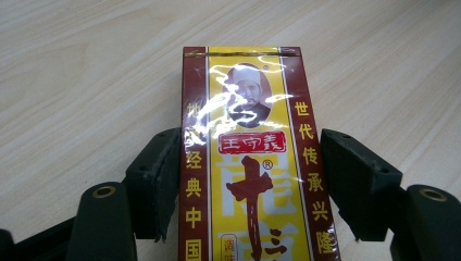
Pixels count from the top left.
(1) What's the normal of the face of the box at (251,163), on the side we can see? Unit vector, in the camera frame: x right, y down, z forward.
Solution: (0.05, -0.37, -0.93)
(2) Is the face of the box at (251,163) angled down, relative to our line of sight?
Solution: No
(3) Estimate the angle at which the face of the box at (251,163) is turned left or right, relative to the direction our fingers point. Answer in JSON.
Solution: {"direction": "right", "degrees": 3}
